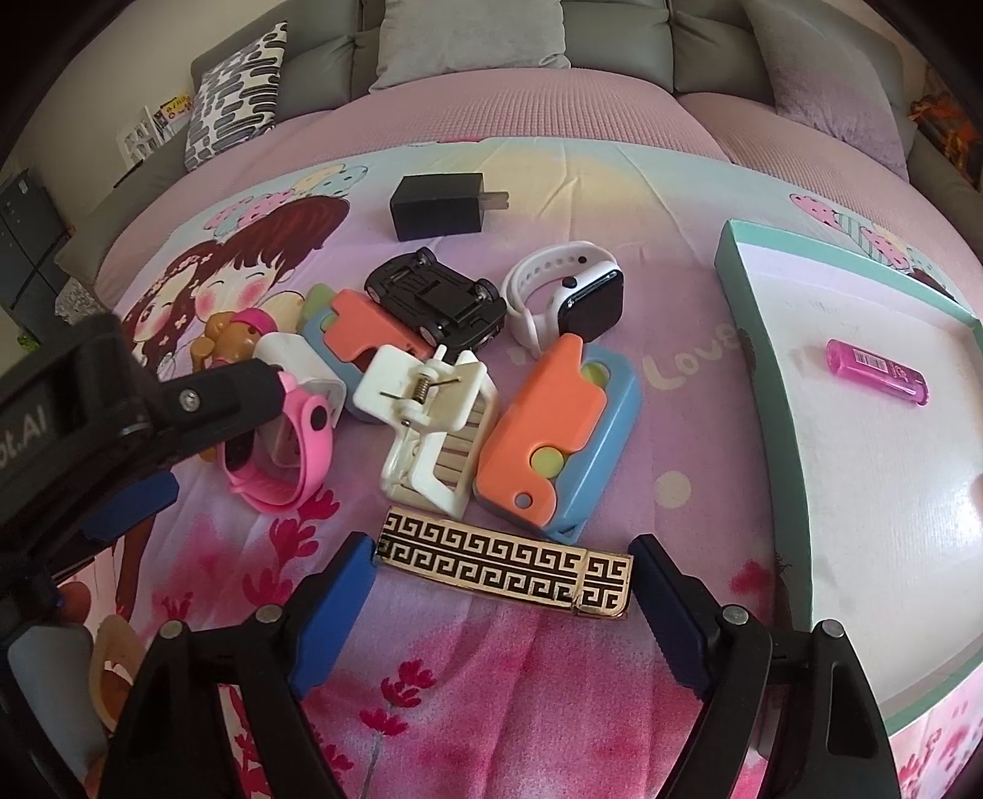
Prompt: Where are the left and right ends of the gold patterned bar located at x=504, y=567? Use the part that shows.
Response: x=381, y=530 and x=629, y=594

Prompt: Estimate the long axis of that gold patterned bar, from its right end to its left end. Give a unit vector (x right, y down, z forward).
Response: [-0.94, -0.15, 0.29]

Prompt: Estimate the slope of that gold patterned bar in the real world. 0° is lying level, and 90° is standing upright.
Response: 3 degrees

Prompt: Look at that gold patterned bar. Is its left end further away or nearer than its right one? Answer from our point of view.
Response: Further away

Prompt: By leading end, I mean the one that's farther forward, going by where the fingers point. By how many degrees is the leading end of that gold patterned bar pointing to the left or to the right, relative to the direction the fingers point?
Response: 73 degrees to the left

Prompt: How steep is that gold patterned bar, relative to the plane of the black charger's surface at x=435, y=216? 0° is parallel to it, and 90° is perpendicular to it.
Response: 18 degrees

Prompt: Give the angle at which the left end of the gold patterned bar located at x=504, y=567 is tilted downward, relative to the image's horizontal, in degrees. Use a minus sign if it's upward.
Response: -14

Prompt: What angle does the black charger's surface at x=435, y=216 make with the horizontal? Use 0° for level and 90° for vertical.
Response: 82 degrees

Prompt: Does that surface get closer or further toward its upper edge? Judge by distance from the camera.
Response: Closer

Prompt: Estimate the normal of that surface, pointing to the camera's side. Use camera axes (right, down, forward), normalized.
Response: [0.01, 0.79, -0.62]

